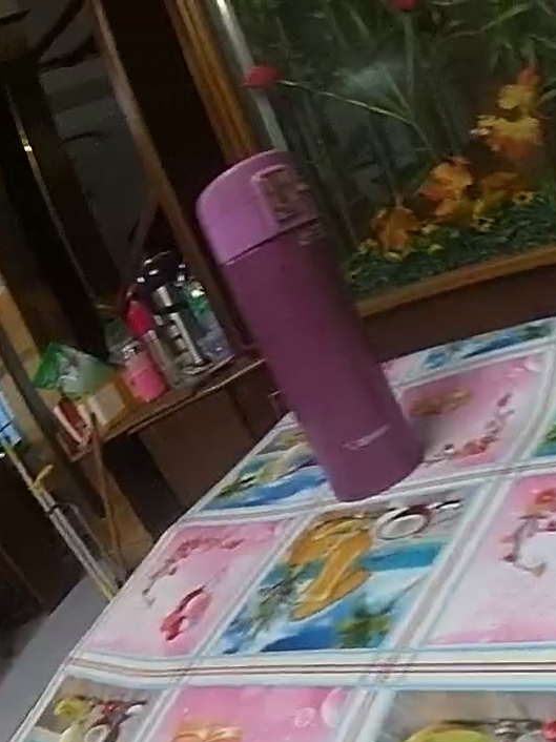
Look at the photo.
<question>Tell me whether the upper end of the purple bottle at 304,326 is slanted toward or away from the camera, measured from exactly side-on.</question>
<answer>Toward.</answer>
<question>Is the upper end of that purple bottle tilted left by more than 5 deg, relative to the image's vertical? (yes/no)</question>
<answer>Yes.</answer>
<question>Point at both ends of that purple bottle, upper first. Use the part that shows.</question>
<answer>236,163 and 381,491</answer>
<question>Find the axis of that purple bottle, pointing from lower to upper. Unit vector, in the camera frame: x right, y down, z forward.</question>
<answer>(-0.45, -0.87, -0.19)</answer>
